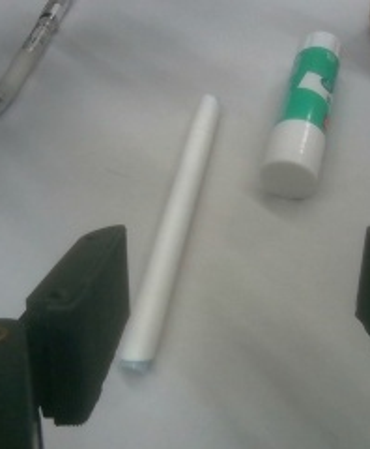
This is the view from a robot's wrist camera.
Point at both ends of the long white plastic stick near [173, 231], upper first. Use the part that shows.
[212, 96] and [133, 370]

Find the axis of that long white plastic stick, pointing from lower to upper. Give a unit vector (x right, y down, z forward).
x=0.23, y=-0.85, z=0.48

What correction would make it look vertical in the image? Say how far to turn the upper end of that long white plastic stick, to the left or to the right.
turn it 16° left

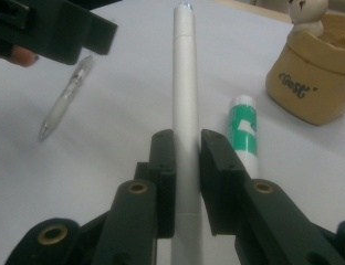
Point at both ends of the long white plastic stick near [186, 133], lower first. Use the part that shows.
[189, 264] and [183, 3]

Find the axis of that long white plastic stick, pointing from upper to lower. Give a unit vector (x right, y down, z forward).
x=0.00, y=0.91, z=-0.41

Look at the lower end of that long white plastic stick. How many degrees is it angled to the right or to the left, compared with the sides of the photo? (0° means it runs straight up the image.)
1° right

